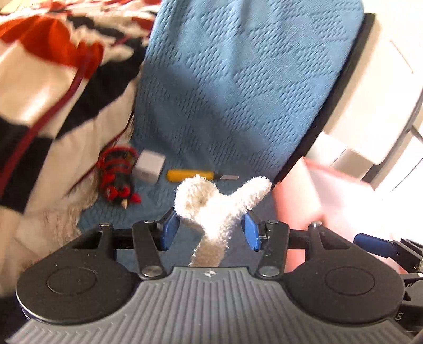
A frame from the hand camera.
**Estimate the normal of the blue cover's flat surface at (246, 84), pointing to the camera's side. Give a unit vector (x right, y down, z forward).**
x=-0.06, y=0.62, z=-0.79

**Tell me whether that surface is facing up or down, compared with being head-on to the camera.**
down

